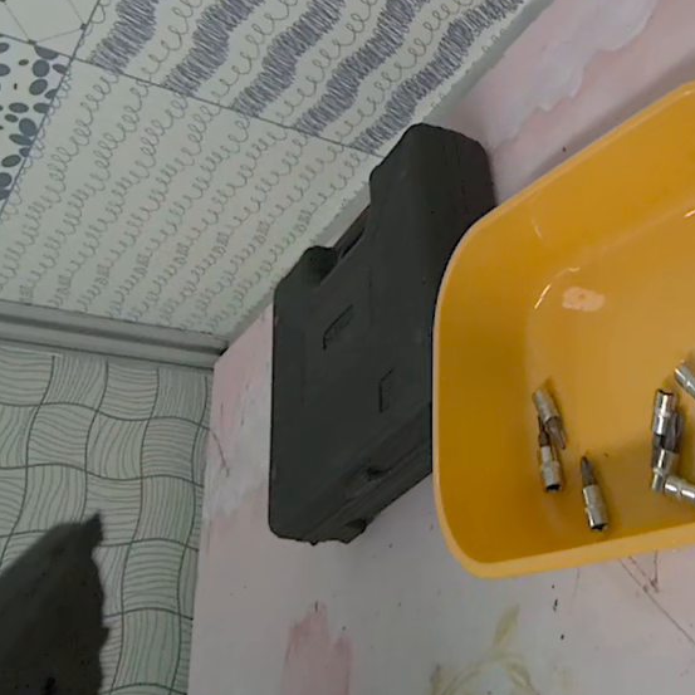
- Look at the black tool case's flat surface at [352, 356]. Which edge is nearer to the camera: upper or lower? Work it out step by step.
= Normal (right, down, forward): [-0.88, -0.16, -0.44]
Result: lower
